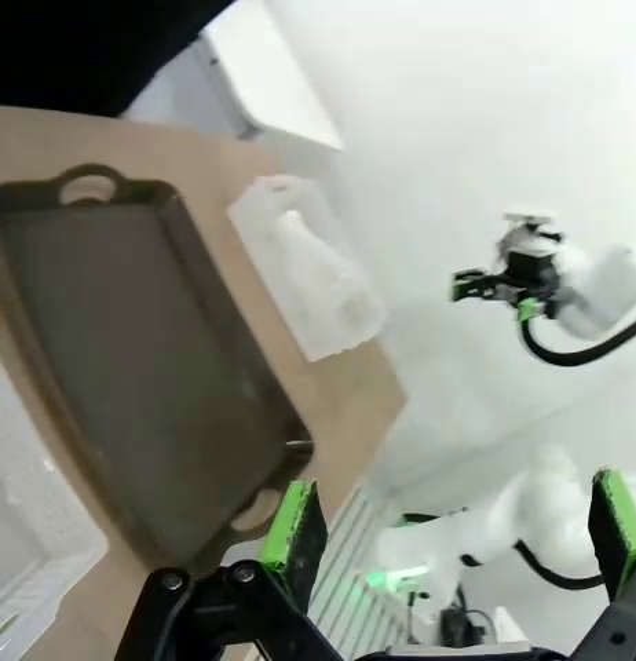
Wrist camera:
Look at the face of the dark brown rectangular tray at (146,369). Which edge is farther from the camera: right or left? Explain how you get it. Normal (right, down, forward): (0.77, -0.45, -0.45)
Result: The right edge.
